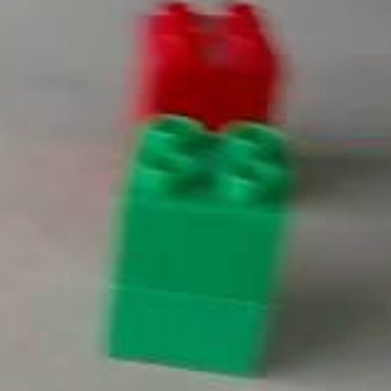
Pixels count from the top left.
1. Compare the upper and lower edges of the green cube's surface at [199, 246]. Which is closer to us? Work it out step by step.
Normal (right, down, forward): [0.00, 0.35, -0.94]
Result: Upper.
